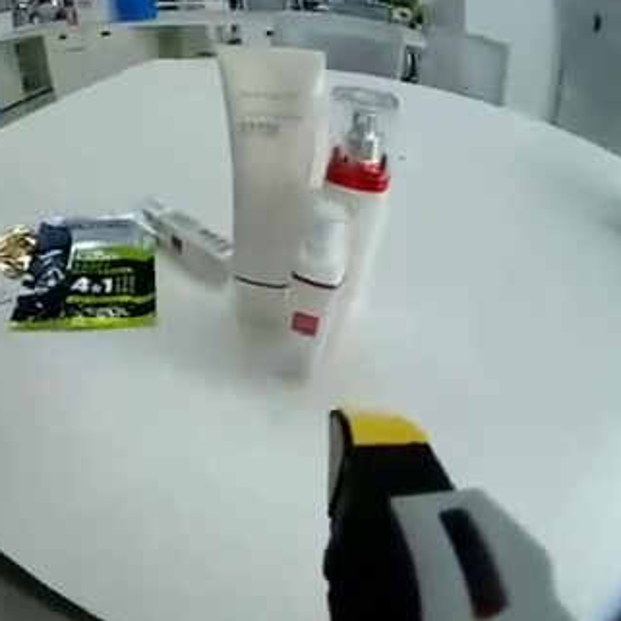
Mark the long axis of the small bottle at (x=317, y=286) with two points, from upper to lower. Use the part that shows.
(x=333, y=195) and (x=294, y=376)
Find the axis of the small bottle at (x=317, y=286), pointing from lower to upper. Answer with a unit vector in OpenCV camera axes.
x=0.18, y=-0.79, z=-0.59
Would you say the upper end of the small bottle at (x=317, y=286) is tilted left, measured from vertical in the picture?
no
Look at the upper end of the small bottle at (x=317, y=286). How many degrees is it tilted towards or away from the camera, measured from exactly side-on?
towards by 35°
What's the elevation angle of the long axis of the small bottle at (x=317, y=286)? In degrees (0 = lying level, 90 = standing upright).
83°
